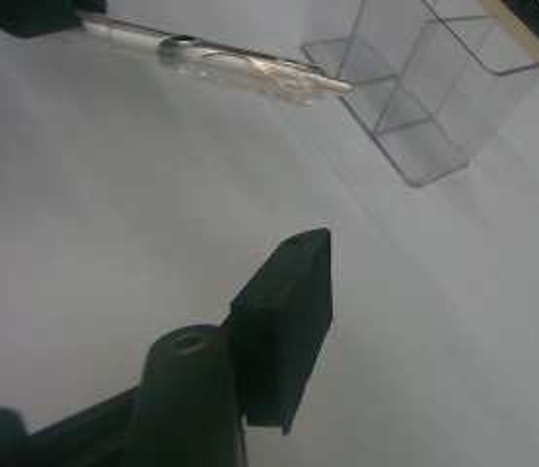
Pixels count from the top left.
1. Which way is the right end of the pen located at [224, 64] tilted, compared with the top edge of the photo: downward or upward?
Down.
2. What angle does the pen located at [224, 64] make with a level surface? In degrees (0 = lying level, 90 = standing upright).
11°.
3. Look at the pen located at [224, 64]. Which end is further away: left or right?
Left.
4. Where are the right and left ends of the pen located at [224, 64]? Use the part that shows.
[349, 96] and [59, 21]
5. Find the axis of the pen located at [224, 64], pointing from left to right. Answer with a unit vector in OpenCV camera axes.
[0.96, 0.22, -0.18]
